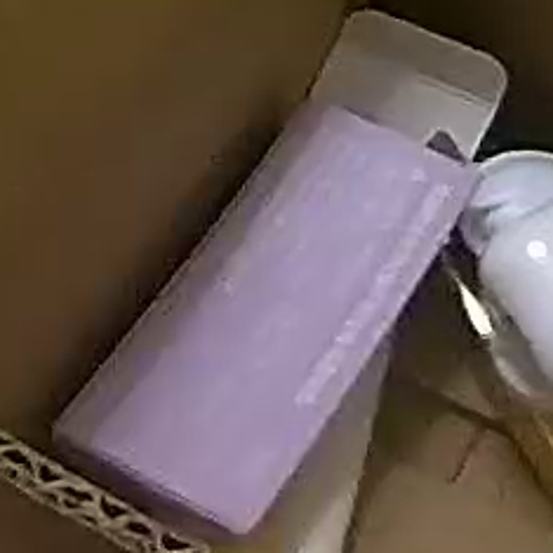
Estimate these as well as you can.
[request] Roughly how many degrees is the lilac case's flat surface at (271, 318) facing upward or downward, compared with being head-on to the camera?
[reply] Upward by 18°.
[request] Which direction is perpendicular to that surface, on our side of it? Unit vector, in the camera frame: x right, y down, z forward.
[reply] (0.03, -0.33, -0.94)
